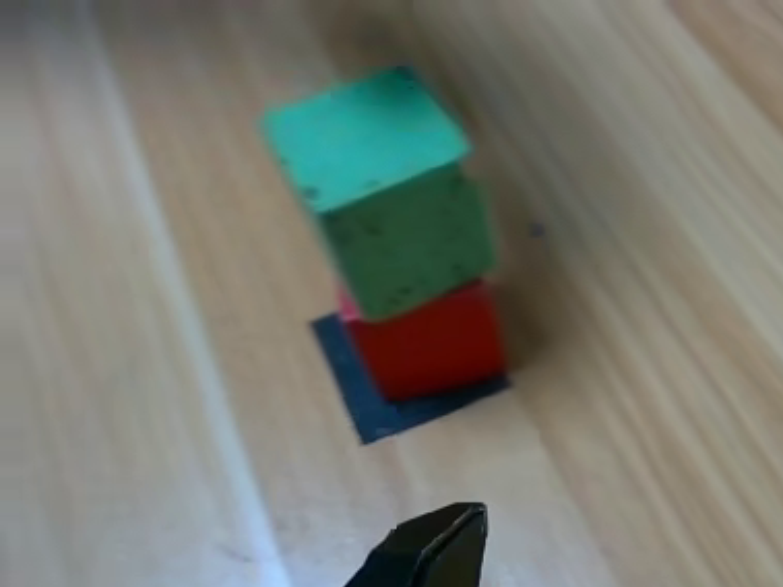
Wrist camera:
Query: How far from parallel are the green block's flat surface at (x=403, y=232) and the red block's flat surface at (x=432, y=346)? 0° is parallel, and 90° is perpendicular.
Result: 10°.
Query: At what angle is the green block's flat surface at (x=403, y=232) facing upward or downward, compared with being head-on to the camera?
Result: Down by 37°.
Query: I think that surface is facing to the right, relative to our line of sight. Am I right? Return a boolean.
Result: True
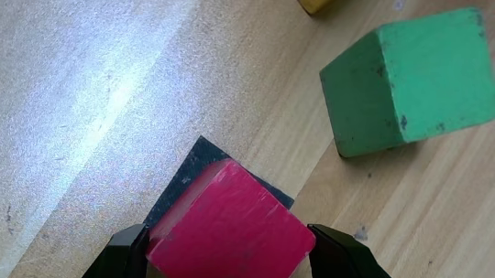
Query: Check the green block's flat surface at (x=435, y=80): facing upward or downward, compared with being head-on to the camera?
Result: Up.
